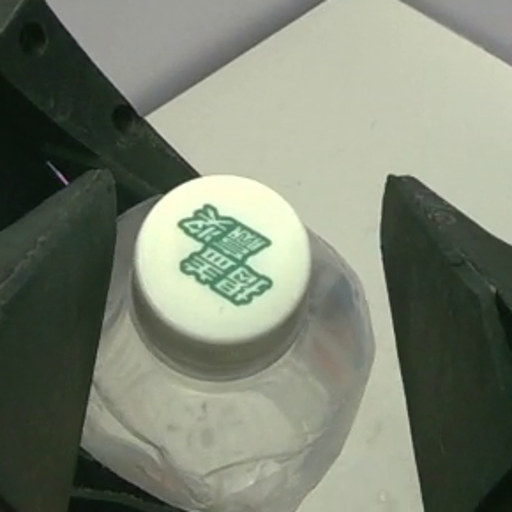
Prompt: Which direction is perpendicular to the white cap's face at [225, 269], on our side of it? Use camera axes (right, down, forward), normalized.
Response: (0.04, -0.34, -0.94)

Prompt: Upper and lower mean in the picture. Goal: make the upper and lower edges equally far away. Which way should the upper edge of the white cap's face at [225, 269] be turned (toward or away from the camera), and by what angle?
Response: turn it 19 degrees toward the camera

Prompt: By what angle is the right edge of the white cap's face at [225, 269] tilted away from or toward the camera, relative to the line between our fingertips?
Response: 2 degrees away

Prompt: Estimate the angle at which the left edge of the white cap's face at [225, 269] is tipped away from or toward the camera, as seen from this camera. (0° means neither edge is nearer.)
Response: 0 degrees

